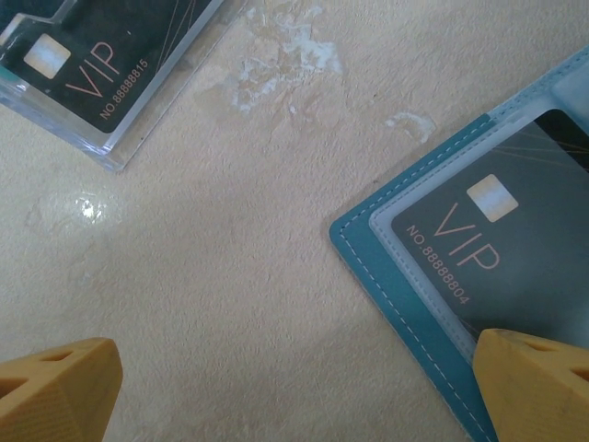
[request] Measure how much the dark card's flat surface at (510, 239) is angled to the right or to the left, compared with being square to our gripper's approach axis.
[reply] 19 degrees left
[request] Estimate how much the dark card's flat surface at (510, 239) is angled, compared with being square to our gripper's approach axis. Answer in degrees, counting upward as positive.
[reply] 36
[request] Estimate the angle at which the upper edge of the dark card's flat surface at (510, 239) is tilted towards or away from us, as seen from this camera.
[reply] 7 degrees away
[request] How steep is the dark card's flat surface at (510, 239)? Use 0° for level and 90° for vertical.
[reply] 4 degrees
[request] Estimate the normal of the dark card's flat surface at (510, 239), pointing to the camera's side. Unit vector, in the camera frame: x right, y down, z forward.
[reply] x=-0.25, y=-0.17, z=-0.95
